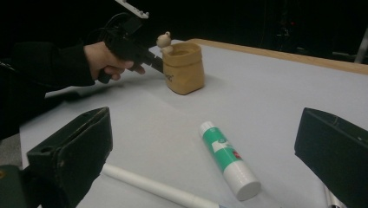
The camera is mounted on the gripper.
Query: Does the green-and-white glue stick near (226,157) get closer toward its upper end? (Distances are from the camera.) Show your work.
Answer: Ends: upper (204,122); lower (252,197)
Axis, lower to upper (right, down, forward): [-0.28, -0.50, 0.82]
Result: No.
